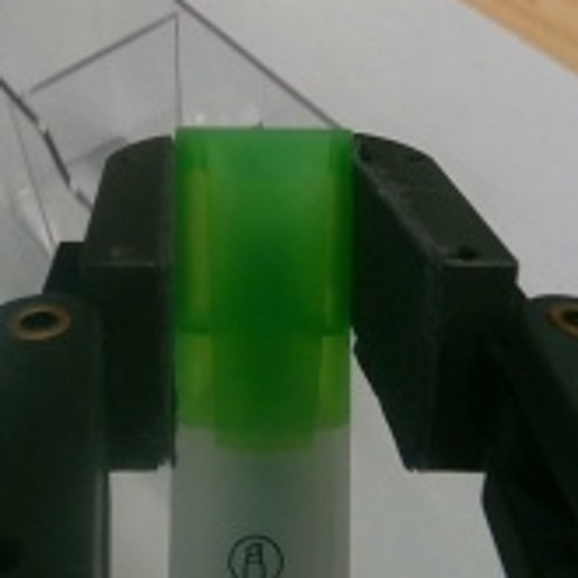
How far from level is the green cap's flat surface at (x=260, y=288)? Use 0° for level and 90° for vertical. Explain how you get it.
Normal (right, down, forward): [0.13, 0.06, -0.99]
Up: [0.09, -0.49, -0.87]
Result: 33 degrees
